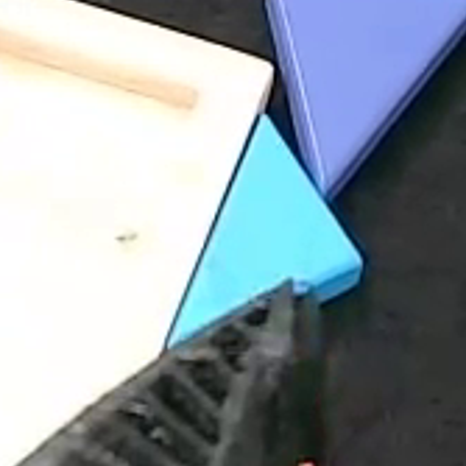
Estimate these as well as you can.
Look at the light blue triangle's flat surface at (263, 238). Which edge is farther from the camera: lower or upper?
Upper
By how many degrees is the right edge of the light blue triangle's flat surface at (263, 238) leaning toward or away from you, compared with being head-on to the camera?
0 deg
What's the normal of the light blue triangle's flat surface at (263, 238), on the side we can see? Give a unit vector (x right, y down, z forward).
(-0.03, -0.49, -0.87)
